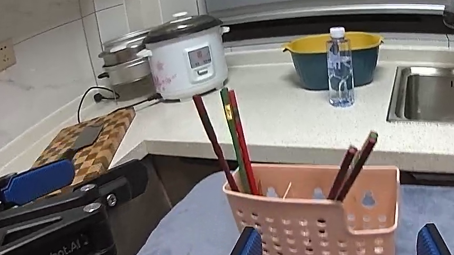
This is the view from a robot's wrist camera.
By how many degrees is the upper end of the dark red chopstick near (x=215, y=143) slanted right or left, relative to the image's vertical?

23° left.

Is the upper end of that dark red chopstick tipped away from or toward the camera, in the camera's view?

Toward.

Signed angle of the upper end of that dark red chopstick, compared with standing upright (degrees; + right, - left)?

-7

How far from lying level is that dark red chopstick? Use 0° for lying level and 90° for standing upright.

81°.

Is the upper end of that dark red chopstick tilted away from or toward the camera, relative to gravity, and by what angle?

6° away.

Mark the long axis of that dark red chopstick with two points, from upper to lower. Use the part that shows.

(x=195, y=94) and (x=236, y=192)

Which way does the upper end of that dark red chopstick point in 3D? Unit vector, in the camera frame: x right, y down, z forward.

[-0.36, -0.89, -0.27]

